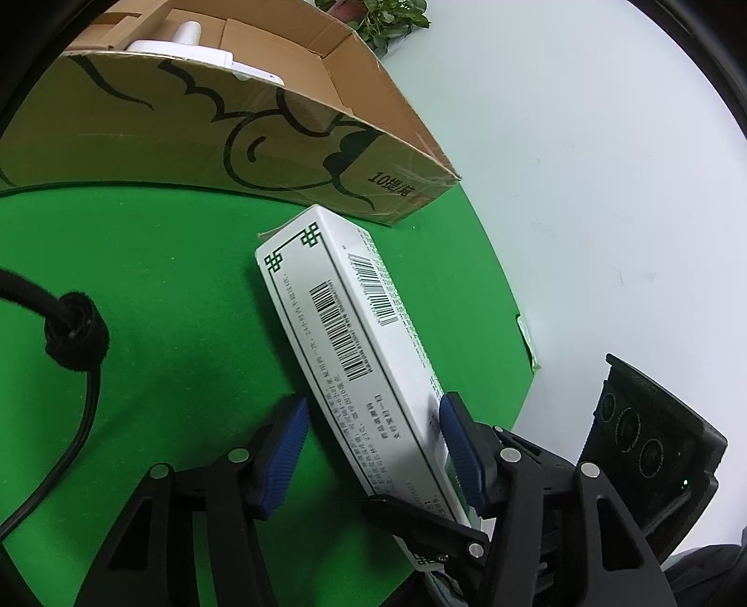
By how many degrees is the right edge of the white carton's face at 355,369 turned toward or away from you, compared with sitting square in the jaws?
18° toward

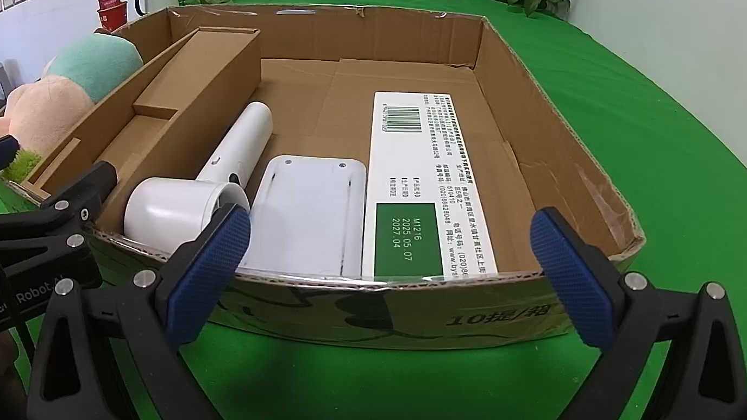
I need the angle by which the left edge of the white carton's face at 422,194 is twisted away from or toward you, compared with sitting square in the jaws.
1° toward

